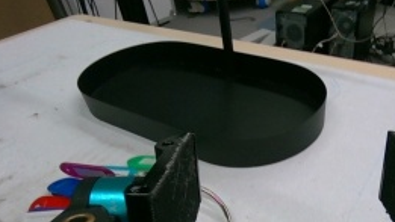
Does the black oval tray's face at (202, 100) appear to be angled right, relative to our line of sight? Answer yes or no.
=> no
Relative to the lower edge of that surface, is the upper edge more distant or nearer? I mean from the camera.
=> more distant
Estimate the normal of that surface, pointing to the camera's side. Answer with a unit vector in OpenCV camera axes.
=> [-0.19, -0.84, -0.51]
